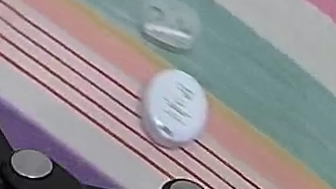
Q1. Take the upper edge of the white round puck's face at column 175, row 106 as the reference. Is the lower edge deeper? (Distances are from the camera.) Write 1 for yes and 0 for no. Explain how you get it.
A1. Normal (right, down, forward): x=0.50, y=-0.39, z=-0.77
Result: 0

